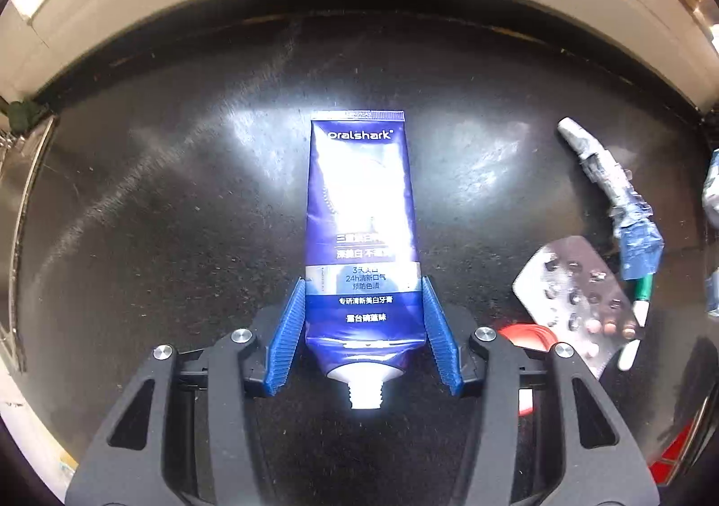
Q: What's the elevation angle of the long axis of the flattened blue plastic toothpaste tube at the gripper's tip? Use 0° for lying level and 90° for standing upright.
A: 6°
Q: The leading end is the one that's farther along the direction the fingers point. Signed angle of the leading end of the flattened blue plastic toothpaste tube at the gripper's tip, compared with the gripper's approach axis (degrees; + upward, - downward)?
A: 52
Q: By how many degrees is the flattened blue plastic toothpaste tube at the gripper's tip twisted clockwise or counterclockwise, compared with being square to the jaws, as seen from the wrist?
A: 1° CCW
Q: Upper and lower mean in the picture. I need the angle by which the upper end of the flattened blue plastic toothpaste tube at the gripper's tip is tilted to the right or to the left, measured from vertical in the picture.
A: 1° left
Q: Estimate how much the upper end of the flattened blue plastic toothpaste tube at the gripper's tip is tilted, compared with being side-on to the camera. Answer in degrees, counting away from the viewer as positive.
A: 19
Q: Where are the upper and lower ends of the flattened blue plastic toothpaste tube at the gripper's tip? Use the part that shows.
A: <360, 110> and <363, 409>
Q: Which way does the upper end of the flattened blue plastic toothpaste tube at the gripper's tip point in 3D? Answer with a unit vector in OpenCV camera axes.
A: (-0.01, -0.96, 0.26)
